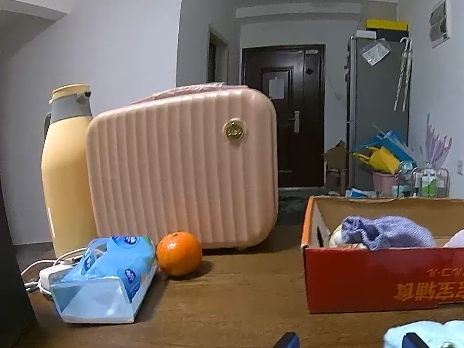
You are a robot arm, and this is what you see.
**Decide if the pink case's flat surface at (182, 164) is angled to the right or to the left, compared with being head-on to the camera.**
Left.

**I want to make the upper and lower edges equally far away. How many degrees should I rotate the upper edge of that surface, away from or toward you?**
Turn it 7° away from me.

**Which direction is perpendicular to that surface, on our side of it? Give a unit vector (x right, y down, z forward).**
(-0.20, 0.14, -0.97)

